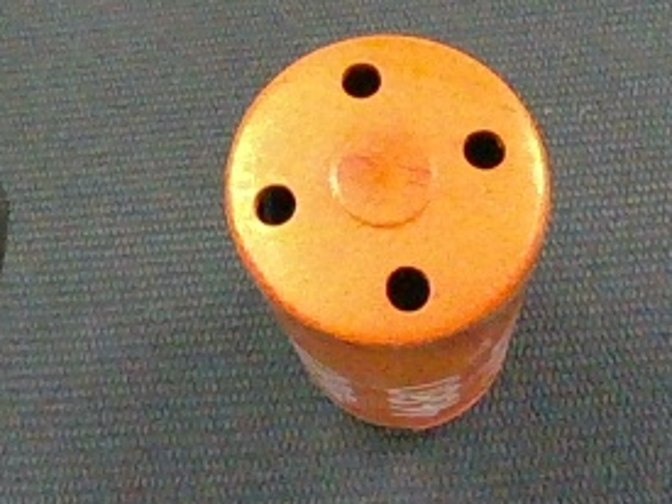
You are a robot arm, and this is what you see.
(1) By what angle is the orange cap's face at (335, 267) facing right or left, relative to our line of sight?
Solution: Left by 3°
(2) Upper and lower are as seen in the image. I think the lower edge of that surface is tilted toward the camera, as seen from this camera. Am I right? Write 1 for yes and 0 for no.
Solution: 1
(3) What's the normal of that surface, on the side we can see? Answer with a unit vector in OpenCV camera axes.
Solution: (-0.05, -0.32, -0.95)
